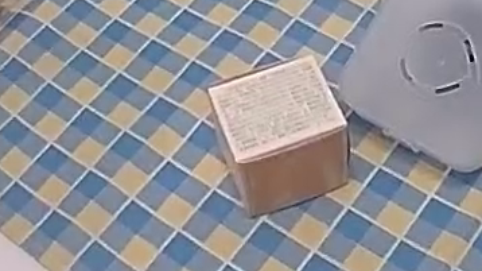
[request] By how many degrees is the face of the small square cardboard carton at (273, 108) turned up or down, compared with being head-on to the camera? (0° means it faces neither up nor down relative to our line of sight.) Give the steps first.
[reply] Normal (right, down, forward): (-0.10, -0.52, -0.85)
Result: 33 deg up.
